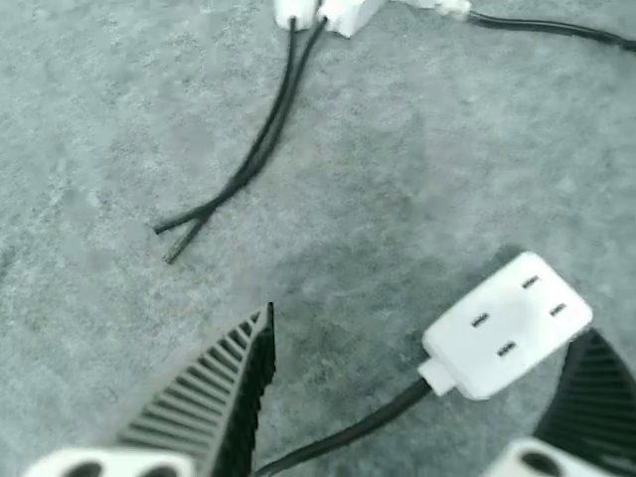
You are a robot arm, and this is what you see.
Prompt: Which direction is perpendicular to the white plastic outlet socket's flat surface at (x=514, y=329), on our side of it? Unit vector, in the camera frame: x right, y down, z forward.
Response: [-0.15, -0.34, -0.93]

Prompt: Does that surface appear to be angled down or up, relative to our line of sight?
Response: Up

